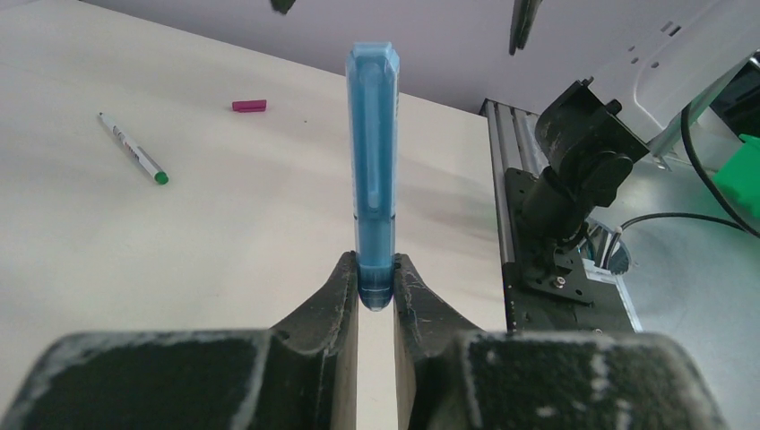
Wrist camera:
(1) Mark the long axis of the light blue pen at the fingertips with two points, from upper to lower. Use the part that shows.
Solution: [373, 43] and [377, 310]
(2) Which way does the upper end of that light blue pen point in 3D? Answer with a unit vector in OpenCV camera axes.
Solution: (-0.01, -0.88, -0.48)
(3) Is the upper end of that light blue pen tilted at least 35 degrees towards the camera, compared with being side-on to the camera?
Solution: no
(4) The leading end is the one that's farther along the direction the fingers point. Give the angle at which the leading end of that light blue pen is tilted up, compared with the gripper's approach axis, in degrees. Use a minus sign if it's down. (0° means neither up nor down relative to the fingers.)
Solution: 68
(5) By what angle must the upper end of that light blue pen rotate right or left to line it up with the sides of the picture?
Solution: turn it 1 degree right
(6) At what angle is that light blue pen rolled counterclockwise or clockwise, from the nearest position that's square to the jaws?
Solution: 0 degrees
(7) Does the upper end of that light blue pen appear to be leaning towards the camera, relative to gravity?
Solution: no
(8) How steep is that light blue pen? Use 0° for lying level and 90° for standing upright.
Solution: 71 degrees
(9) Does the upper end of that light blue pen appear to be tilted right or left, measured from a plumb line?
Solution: left
